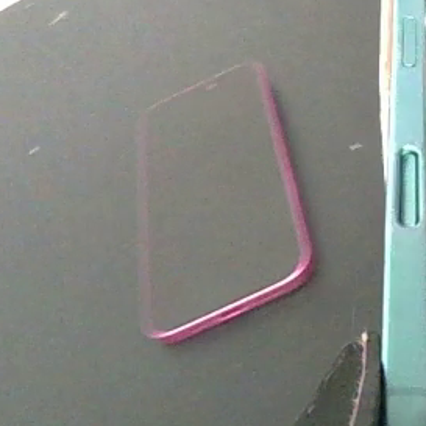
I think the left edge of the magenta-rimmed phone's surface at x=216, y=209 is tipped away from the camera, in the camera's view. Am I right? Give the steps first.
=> Normal (right, down, forward): [-0.49, -0.56, -0.66]
Result: yep
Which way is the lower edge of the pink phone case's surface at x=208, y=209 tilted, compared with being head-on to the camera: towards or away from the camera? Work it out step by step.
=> Normal (right, down, forward): [-0.49, -0.56, -0.66]
Result: towards
